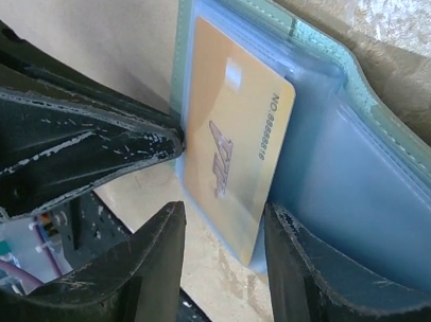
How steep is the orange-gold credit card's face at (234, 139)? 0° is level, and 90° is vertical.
5°
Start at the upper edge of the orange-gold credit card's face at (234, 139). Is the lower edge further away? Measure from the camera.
yes
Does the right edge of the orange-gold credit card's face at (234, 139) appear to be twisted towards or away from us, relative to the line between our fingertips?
towards us
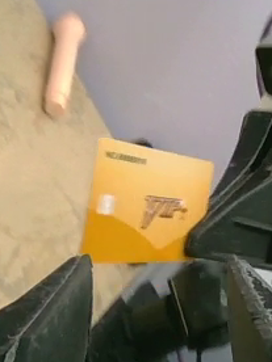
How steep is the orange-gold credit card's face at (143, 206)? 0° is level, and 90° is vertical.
38°
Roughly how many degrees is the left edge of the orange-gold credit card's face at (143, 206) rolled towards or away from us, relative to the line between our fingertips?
towards us by 48°
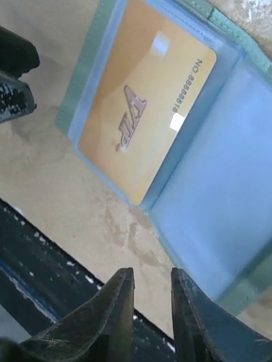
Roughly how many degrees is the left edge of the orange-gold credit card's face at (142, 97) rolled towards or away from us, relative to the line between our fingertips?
away from us by 38°
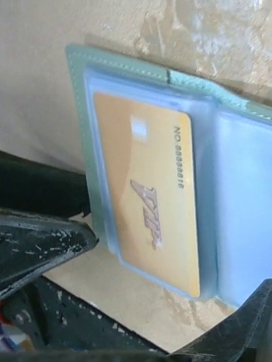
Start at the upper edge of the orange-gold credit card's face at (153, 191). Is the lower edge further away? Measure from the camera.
yes
